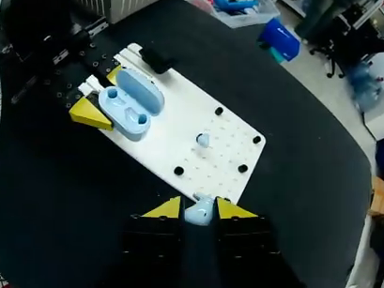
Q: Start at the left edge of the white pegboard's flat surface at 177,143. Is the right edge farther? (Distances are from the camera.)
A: yes
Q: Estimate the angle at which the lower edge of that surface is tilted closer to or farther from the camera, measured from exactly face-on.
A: 17° closer to the camera
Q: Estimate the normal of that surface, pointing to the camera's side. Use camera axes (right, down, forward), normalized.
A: (0.28, -0.29, -0.92)
